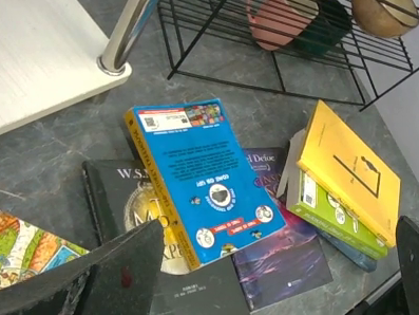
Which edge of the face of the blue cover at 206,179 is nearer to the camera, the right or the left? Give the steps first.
Normal (right, down, forward): x=0.48, y=-0.47, z=-0.74
Result: The left edge

